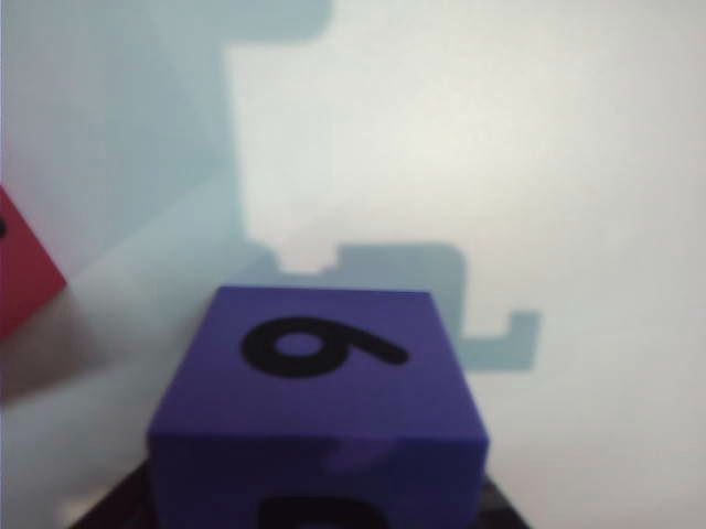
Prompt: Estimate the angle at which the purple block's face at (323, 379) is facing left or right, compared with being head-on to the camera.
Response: Right by 3°

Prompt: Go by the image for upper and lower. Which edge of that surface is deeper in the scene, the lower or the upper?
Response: Upper

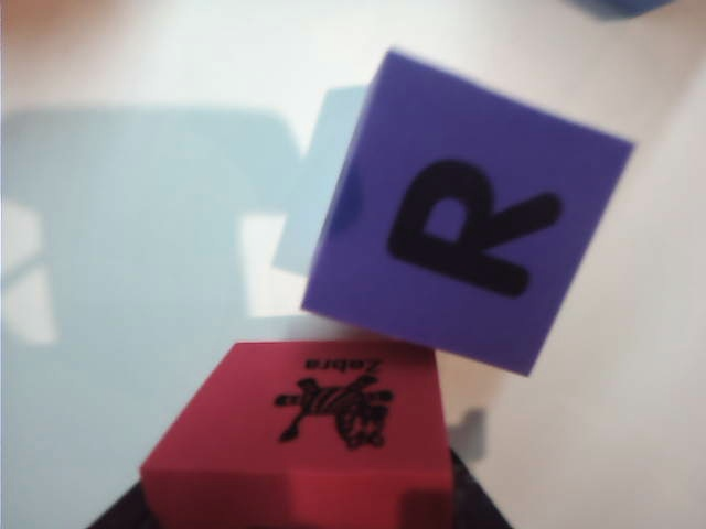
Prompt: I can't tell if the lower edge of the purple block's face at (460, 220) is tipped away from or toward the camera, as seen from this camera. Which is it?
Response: Away

